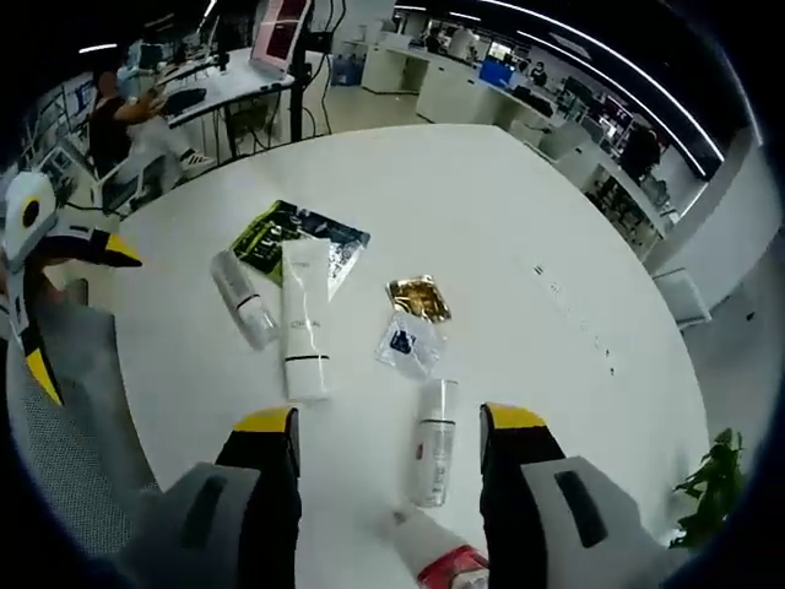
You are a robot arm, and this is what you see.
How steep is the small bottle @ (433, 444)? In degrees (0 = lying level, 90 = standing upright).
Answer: 3 degrees.
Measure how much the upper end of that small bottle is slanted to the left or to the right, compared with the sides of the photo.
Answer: 4 degrees to the right.
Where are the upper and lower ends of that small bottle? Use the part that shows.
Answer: (437, 380) and (427, 506)
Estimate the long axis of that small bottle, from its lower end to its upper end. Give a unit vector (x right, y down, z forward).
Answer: x=0.10, y=-0.81, z=0.58
